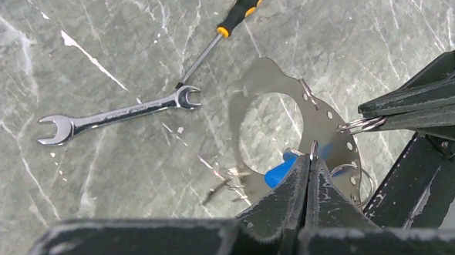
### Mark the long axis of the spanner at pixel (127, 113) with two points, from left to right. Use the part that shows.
(36, 135) and (201, 95)

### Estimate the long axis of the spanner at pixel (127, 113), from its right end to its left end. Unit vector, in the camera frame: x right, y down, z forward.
[-0.93, 0.29, -0.21]

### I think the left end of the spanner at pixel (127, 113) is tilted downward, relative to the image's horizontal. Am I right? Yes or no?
Yes

